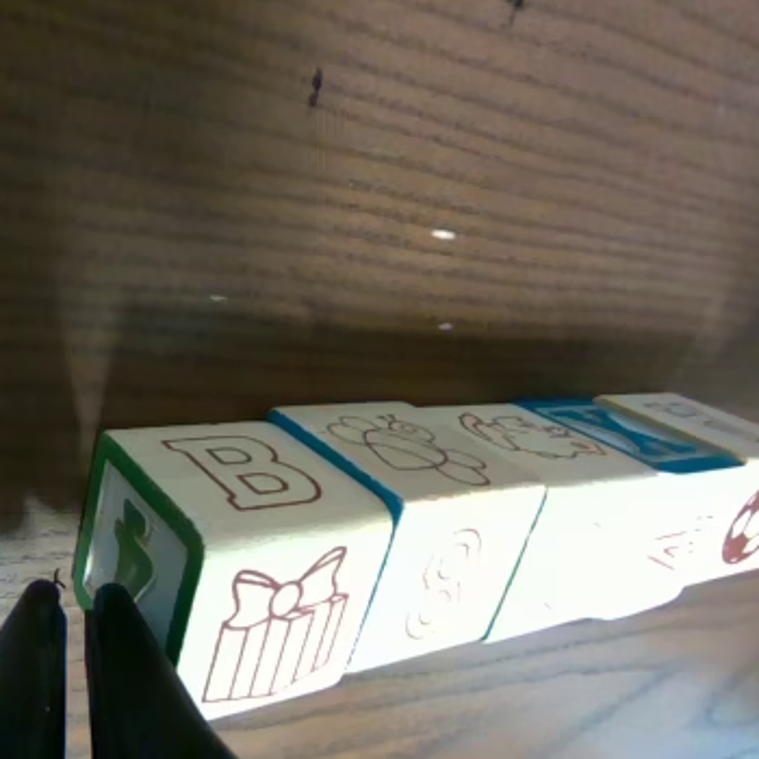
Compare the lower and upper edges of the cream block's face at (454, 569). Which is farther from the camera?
The lower edge
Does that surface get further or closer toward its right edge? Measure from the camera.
Further
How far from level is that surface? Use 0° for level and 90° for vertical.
0 degrees
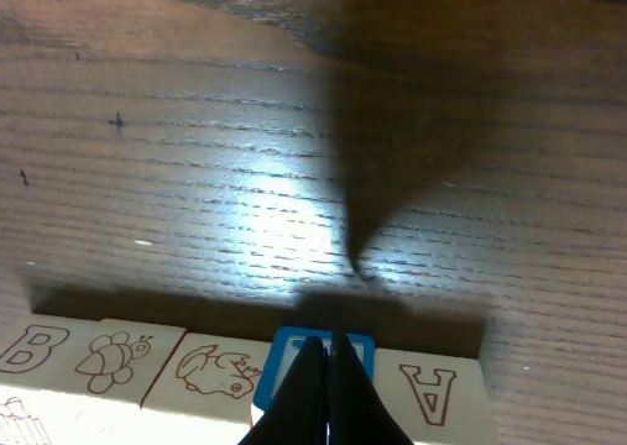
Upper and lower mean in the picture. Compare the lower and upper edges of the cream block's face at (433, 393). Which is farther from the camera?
The upper edge
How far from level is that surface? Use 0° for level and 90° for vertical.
90 degrees
